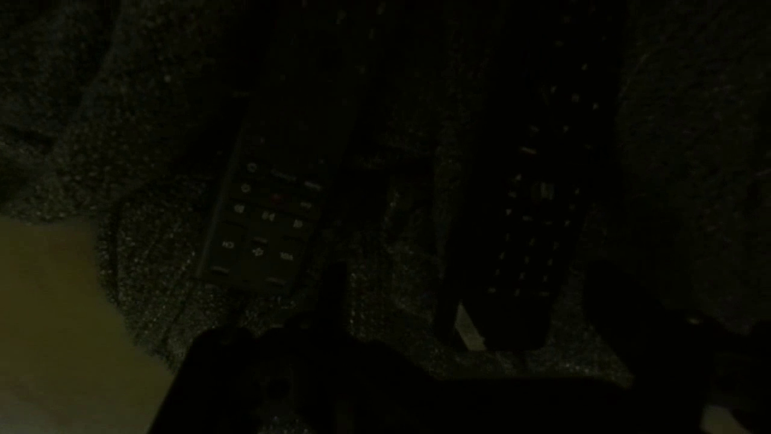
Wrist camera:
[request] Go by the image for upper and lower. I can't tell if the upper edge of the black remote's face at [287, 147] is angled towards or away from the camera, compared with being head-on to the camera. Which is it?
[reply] towards
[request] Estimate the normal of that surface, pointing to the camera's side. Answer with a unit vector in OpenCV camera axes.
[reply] x=0.30, y=0.38, z=-0.88
